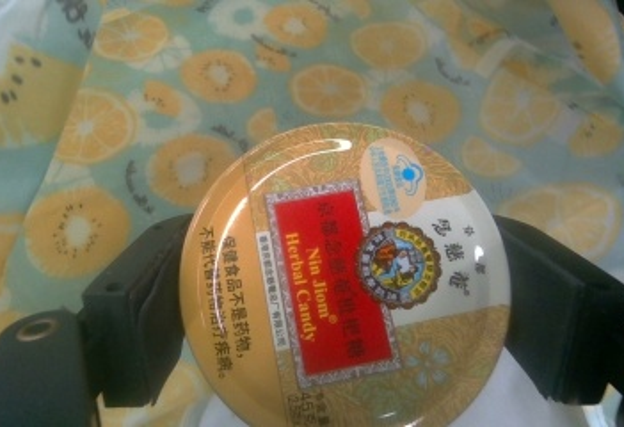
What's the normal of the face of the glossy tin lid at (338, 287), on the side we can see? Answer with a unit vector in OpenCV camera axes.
(0.07, -0.20, -0.98)

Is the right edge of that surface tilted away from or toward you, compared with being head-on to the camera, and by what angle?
away by 8 degrees

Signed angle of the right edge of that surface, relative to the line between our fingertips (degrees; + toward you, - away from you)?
-2

